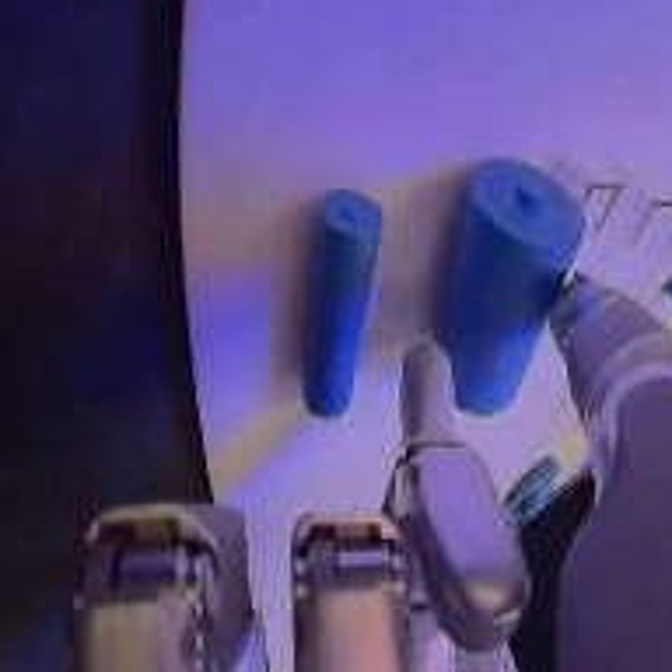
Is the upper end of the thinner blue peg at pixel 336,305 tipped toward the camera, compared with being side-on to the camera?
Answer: Yes
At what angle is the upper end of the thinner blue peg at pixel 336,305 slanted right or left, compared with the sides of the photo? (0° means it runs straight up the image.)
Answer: Right by 9°
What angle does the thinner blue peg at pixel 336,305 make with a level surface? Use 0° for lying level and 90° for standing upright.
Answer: 0°
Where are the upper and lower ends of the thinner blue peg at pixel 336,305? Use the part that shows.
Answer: 356,192 and 321,419
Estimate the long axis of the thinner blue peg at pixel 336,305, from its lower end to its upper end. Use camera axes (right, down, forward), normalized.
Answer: (0.13, -0.74, -0.66)
